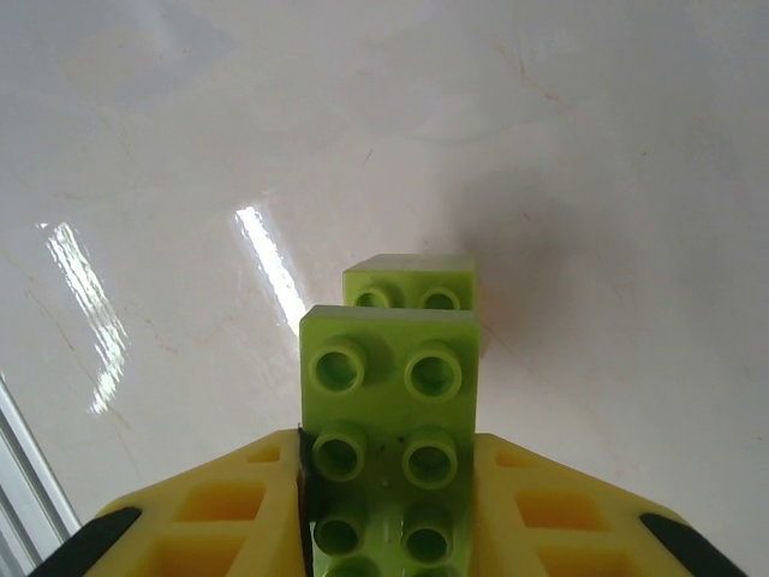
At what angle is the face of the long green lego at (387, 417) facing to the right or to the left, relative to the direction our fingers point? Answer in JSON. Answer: {"direction": "left", "degrees": 5}
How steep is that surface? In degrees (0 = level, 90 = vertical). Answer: 9°
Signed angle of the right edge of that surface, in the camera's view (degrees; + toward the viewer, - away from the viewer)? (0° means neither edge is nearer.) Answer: 5
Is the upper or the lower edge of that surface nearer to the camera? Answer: the upper edge
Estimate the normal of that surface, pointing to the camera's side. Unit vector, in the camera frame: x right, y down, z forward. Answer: x=-0.09, y=0.14, z=-0.99
